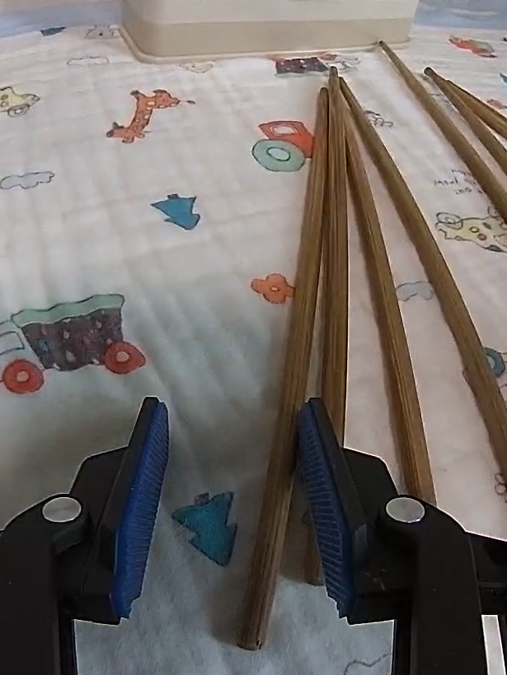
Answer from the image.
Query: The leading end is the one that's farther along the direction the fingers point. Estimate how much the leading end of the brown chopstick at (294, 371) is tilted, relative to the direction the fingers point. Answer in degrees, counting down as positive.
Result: -36
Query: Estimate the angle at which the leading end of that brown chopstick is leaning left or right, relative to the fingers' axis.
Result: right by 13 degrees
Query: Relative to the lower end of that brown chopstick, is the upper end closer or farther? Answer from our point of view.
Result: farther
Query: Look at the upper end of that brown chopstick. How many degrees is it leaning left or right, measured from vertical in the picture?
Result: right by 8 degrees
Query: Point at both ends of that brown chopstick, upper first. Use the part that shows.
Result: (325, 89) and (248, 649)
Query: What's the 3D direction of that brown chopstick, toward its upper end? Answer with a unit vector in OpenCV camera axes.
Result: [0.16, -0.83, 0.54]
